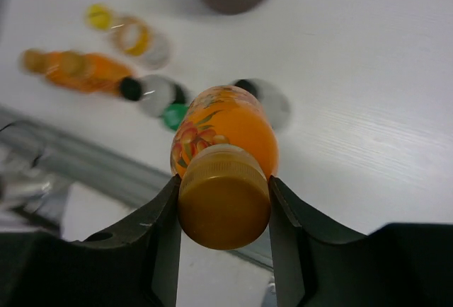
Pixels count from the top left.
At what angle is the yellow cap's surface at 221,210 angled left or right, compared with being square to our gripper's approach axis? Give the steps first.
Normal (right, down, forward): [0.01, 0.35, -0.94]
Fingers: [0.00, -0.78, 0.63]
Result: 1 degree right

